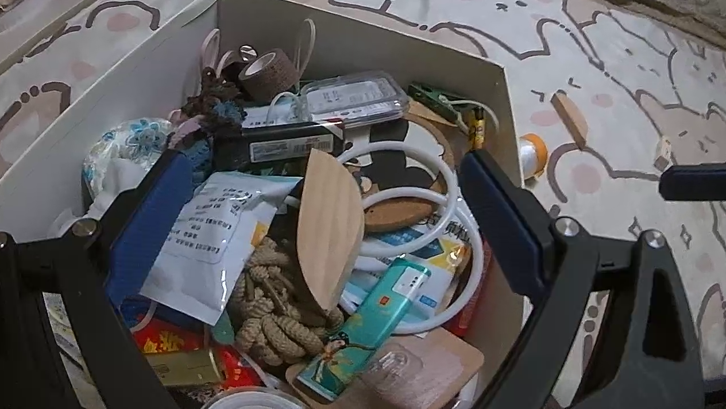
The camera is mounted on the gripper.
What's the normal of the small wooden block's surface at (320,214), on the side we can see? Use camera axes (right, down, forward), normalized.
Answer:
x=0.11, y=-0.59, z=-0.80
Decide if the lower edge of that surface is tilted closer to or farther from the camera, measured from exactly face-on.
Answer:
closer to the camera
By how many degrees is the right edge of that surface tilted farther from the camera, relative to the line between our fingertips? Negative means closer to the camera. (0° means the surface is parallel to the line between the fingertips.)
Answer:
1
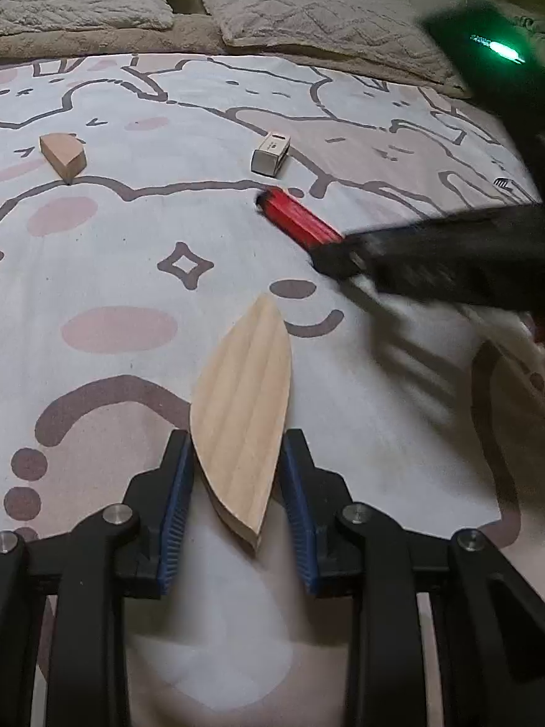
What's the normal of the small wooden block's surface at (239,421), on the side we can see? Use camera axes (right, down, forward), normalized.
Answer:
x=0.13, y=-0.61, z=-0.78
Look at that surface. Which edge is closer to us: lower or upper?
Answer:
the lower edge
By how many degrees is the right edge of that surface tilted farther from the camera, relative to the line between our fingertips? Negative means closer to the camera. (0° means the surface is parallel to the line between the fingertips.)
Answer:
2
